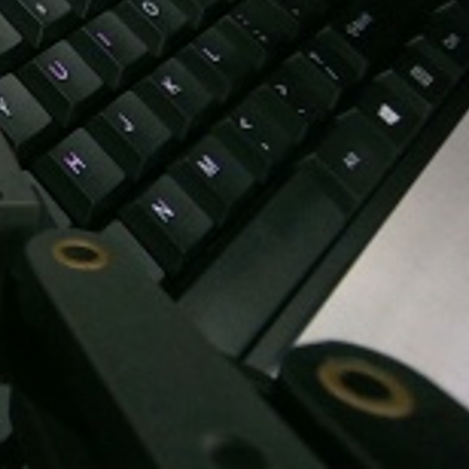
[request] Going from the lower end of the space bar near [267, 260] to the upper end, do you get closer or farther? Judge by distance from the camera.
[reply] Farther
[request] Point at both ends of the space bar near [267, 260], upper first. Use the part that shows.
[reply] [334, 182] and [202, 335]
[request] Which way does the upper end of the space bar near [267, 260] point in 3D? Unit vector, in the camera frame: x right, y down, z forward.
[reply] x=0.47, y=-0.56, z=0.68
